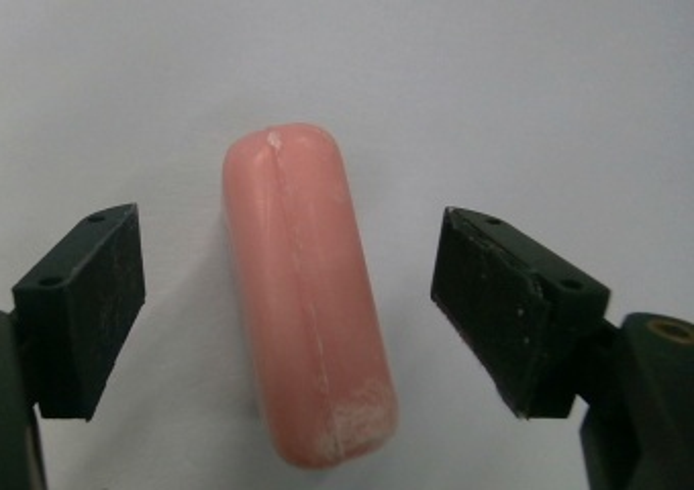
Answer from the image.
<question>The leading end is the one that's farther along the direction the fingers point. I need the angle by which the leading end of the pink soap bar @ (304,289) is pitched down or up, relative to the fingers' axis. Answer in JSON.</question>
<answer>{"direction": "up", "degrees": 63}</answer>
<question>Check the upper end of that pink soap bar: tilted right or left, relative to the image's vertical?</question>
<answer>left</answer>
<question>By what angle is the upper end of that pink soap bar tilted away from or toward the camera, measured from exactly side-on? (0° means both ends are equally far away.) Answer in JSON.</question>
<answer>{"direction": "away", "degrees": 3}</answer>
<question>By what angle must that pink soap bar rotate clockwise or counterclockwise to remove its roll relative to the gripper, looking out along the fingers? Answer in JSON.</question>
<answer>{"turn": "clockwise", "degrees": 13}</answer>
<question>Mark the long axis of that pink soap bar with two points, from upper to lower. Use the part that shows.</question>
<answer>(268,129) and (342,463)</answer>
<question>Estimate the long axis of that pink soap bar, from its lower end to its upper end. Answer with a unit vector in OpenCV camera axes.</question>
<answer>x=-0.23, y=-0.97, z=0.12</answer>
